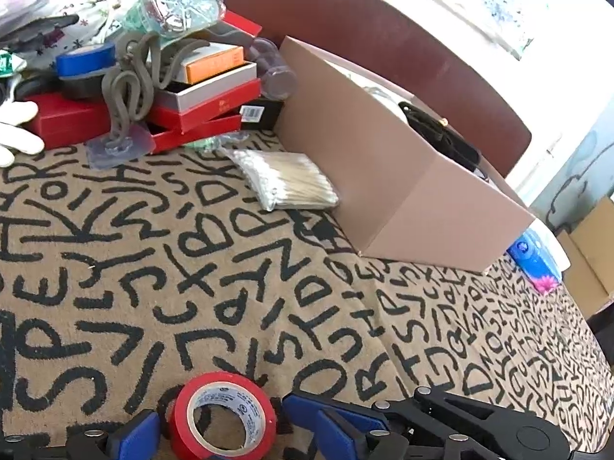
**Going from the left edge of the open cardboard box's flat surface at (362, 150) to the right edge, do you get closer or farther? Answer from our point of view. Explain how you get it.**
Normal (right, down, forward): x=-0.80, y=-0.06, z=-0.60
Result: Closer

